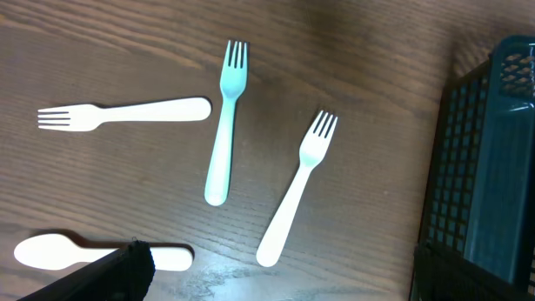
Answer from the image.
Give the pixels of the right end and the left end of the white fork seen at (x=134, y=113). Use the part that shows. (x=210, y=107) and (x=37, y=121)
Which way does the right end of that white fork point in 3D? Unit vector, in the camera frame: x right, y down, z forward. [1.00, -0.08, -0.02]
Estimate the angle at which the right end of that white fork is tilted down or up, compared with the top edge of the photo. Up by 4°
